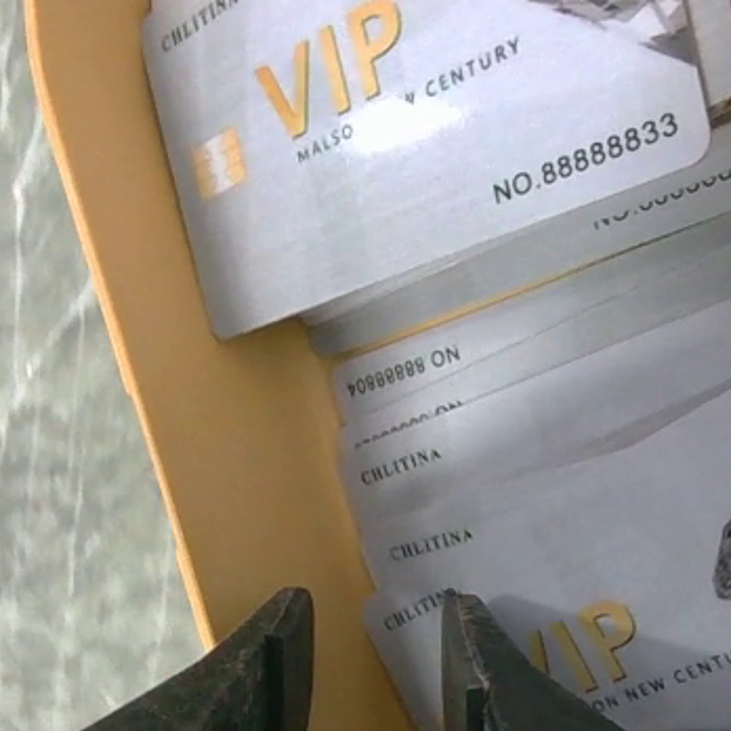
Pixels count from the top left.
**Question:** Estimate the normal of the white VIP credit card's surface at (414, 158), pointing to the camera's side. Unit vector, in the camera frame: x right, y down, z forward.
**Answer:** [-0.47, 0.06, -0.88]

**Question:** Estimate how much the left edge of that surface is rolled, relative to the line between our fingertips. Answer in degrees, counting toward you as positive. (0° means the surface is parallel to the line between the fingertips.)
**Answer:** -25

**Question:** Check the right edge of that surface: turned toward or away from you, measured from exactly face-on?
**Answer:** toward

